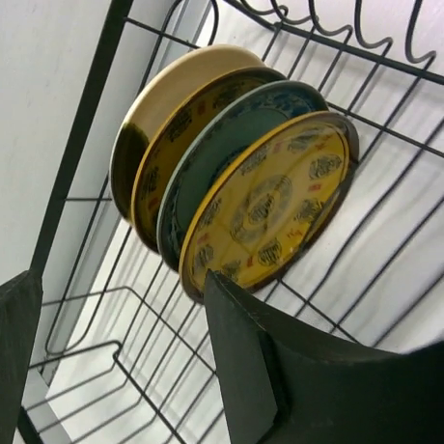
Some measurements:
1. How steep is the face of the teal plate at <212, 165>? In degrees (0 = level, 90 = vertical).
80°
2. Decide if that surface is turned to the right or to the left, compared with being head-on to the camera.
to the right
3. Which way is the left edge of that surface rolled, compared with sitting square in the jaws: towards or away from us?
towards us
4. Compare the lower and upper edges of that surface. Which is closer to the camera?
the upper edge
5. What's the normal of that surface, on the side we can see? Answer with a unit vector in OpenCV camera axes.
(0.65, 0.52, -0.56)
